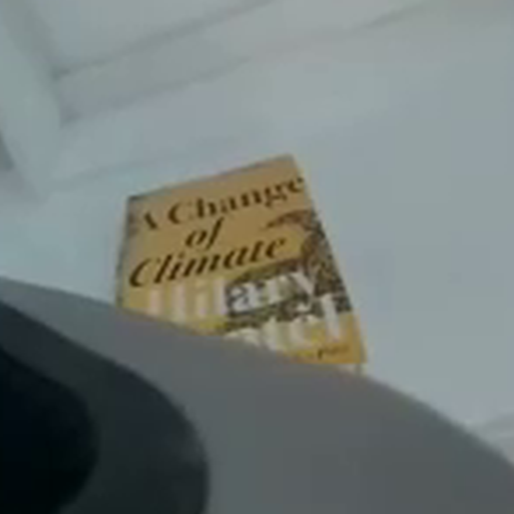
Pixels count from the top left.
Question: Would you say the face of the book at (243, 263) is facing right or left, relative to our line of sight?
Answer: left

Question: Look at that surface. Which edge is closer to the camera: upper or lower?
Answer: the lower edge

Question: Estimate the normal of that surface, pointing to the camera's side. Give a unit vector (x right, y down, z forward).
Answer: [-0.20, -0.74, -0.64]

